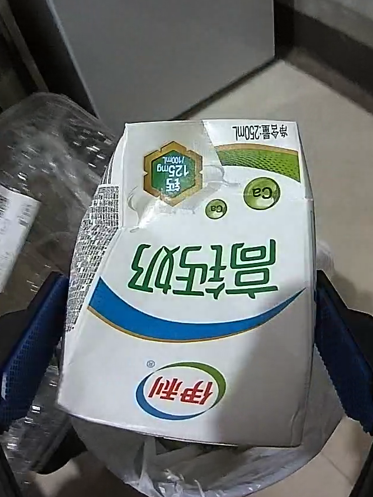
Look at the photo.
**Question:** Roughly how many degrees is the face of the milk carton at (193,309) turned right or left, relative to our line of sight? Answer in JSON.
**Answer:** {"direction": "left", "degrees": 8}

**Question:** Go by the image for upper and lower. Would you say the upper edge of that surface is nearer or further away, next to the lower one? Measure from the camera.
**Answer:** further away

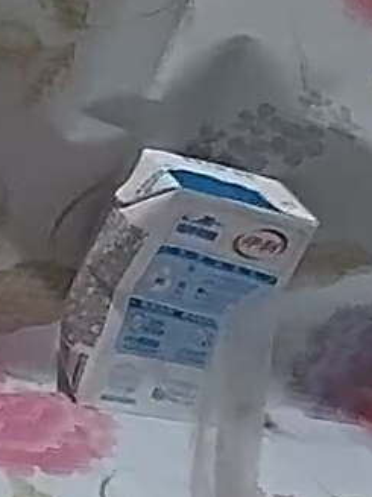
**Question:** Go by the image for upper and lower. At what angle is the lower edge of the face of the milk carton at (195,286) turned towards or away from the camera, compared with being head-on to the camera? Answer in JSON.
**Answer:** {"direction": "away", "degrees": 32}

